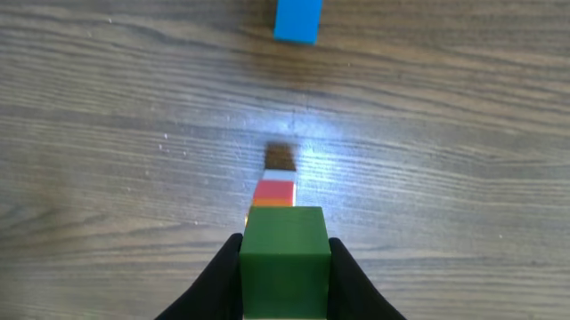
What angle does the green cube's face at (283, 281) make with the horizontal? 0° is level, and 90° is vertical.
7°
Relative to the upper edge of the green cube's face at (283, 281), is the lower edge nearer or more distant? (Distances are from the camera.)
more distant
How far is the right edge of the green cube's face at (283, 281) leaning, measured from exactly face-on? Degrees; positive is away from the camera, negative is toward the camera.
0
